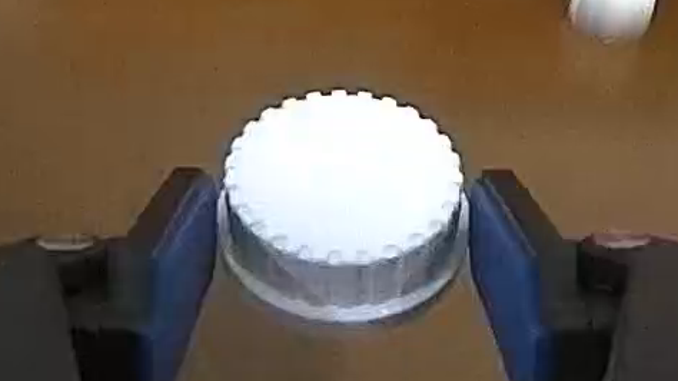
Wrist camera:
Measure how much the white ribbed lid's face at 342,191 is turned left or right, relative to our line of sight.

left by 4 degrees

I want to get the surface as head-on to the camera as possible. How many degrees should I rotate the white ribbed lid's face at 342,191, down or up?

turn it down by 41 degrees

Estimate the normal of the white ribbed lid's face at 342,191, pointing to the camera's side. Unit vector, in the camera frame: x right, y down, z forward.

x=-0.06, y=-0.66, z=-0.75

